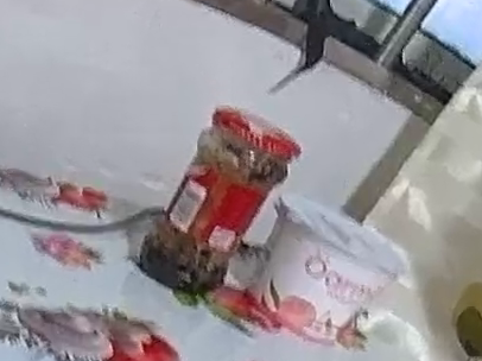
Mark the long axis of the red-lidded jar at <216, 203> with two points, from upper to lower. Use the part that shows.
<263, 119> and <170, 288>
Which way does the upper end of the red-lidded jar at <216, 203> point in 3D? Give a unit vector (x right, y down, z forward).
(0.46, -0.86, -0.21)
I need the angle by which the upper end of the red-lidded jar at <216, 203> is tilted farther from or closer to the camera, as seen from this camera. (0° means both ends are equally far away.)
15 degrees closer to the camera
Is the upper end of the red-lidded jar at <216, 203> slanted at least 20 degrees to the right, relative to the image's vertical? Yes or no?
yes
